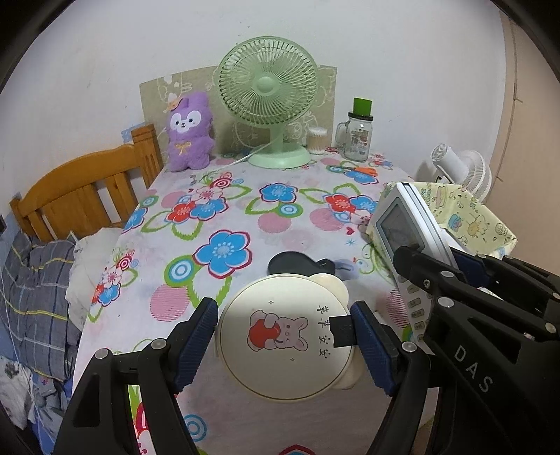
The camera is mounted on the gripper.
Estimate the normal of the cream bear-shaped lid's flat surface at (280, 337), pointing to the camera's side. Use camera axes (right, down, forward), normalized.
[0.02, -0.64, -0.77]

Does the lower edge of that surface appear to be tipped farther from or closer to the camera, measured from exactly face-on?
closer

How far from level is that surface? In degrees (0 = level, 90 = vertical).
12 deg

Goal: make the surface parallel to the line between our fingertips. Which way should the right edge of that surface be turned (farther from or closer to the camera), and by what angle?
turn it 1 deg closer to the camera

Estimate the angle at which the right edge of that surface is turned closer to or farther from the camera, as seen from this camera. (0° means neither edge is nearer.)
1 deg farther

